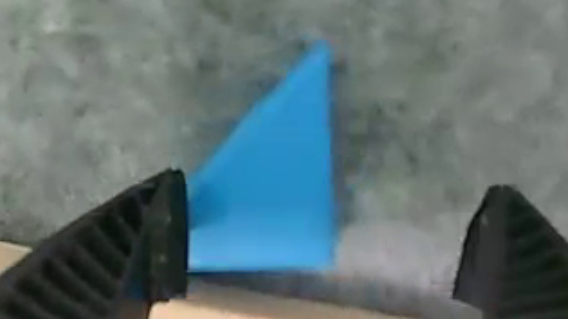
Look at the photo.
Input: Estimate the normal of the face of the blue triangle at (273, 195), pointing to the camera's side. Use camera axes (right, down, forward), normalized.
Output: [-0.07, 0.16, -0.99]
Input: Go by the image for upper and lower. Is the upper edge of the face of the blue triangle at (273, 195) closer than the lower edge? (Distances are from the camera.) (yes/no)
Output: yes
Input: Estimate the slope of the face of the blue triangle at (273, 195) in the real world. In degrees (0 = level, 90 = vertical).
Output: 9°
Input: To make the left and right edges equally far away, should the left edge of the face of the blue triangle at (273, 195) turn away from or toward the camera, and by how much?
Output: turn it toward the camera by 5°
